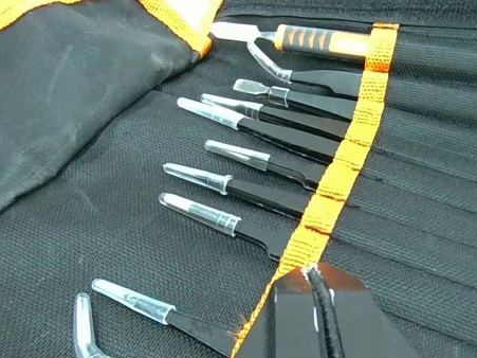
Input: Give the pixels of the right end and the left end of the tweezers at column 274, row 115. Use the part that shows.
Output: column 346, row 132 and column 200, row 97
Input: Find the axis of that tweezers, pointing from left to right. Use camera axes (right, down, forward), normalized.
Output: x=0.92, y=0.25, z=-0.30
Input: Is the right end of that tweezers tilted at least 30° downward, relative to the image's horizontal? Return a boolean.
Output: false
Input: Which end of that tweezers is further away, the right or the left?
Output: left
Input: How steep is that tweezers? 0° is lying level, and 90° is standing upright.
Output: 1°
